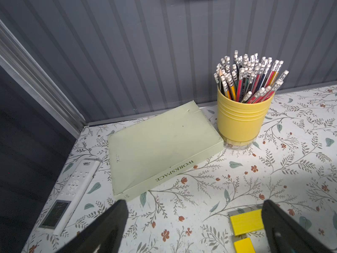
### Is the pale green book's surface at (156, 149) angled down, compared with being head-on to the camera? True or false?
False.

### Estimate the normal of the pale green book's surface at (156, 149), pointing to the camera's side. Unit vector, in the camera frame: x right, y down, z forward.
x=-0.20, y=-0.65, z=-0.73

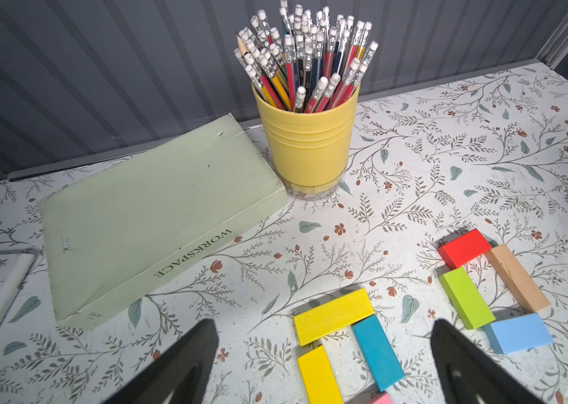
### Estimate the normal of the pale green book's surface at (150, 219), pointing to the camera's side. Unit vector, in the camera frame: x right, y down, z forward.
x=-0.12, y=-0.50, z=-0.85

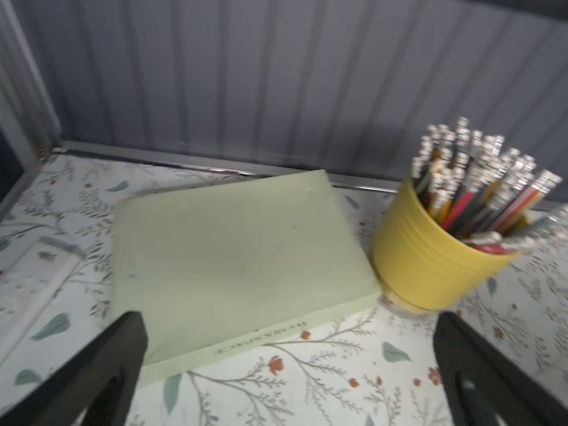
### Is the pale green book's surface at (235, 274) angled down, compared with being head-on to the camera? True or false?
False.

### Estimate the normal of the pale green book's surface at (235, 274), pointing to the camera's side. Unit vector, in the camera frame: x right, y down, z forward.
x=0.17, y=-0.56, z=-0.81

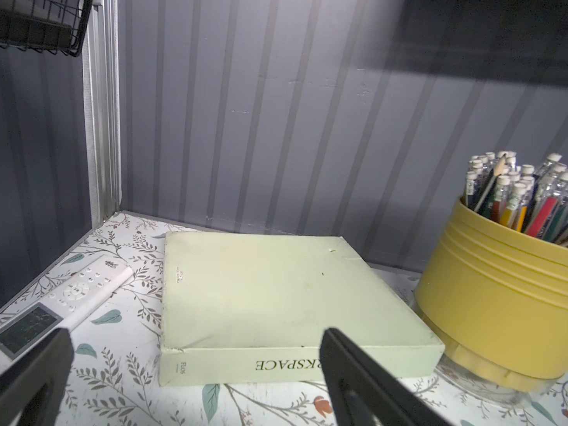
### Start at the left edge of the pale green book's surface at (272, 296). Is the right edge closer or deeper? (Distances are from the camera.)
Deeper.

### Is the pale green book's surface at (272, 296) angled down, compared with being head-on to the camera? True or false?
False.

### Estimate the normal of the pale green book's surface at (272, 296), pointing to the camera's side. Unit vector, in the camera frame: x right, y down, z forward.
x=0.23, y=-0.87, z=-0.43

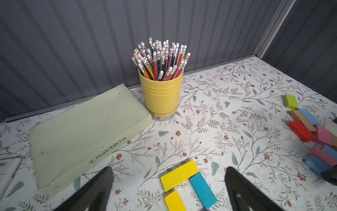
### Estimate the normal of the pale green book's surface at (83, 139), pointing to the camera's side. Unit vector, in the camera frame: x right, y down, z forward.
x=0.04, y=-0.64, z=-0.77

